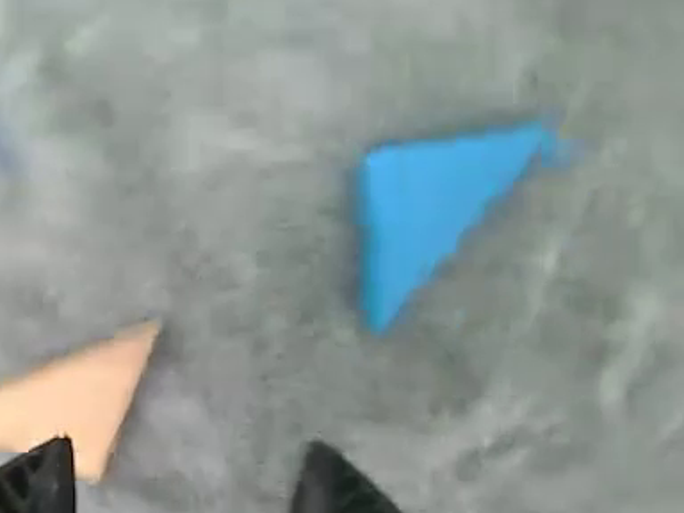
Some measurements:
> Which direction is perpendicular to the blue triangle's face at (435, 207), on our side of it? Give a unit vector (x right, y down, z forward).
x=0.33, y=0.16, z=-0.93
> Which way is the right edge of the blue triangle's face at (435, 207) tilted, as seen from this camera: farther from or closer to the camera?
farther from the camera
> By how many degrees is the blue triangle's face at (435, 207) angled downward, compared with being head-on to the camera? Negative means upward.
7
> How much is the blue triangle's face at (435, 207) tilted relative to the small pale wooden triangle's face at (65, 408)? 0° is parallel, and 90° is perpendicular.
5°
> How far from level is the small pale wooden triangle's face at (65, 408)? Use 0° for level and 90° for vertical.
4°
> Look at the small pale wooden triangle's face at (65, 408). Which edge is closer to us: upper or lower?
the upper edge
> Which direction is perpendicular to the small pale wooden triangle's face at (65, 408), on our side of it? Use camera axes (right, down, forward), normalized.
x=0.27, y=0.09, z=-0.96
